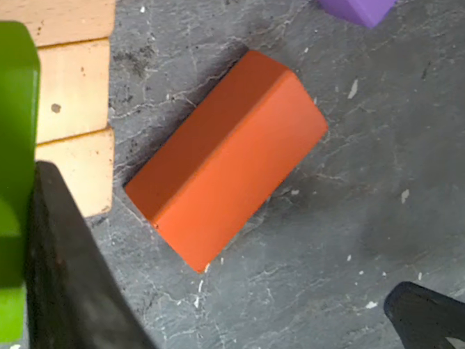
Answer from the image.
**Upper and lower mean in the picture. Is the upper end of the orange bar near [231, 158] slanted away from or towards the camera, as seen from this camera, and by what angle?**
away by 5 degrees

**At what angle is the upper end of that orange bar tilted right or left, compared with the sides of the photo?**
right by 40 degrees

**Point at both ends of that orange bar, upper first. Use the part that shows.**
[298, 76] and [164, 239]

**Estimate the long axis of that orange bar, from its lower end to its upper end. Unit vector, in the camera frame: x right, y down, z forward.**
x=0.66, y=-0.75, z=0.06

